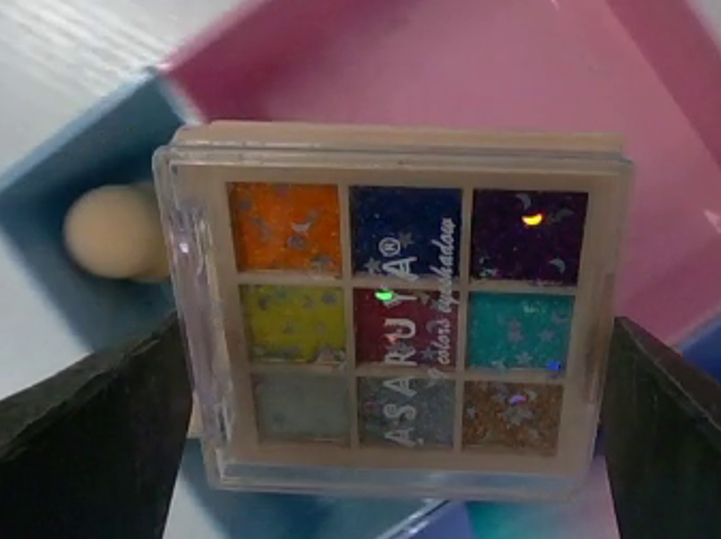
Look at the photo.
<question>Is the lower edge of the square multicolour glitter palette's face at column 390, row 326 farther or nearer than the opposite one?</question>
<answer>farther</answer>
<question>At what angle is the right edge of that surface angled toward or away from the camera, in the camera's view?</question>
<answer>toward the camera by 4°</answer>
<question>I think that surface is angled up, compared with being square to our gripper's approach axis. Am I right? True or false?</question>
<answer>true</answer>
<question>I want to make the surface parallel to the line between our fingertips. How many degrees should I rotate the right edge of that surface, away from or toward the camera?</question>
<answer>turn it away from the camera by 1°</answer>
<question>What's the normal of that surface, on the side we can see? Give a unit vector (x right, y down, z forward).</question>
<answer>[-0.09, 0.52, -0.85]</answer>
